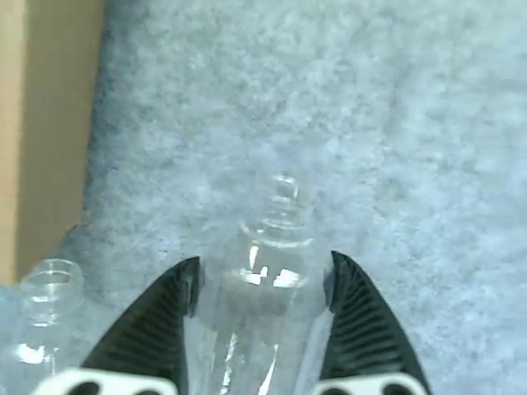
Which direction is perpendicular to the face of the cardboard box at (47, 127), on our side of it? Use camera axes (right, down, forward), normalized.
(0.96, 0.25, 0.10)
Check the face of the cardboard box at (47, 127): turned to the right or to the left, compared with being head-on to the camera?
right
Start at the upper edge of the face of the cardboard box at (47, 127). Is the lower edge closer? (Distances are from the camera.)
no
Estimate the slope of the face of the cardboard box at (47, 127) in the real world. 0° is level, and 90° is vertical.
88 deg
